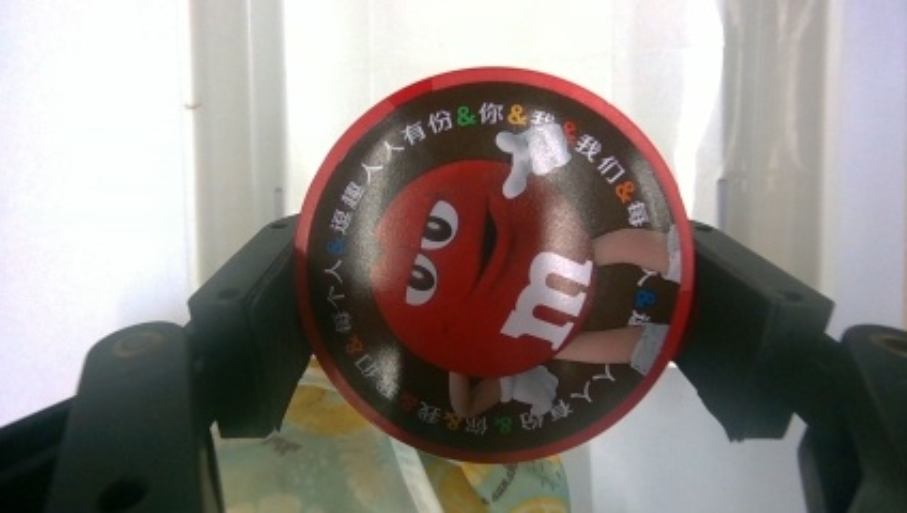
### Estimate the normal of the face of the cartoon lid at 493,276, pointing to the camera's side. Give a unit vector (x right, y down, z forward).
[-0.09, 0.17, -0.98]

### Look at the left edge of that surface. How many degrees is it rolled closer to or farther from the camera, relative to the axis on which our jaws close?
Farther from the camera by 5°.

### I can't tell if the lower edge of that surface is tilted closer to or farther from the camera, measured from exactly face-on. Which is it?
Farther from the camera.

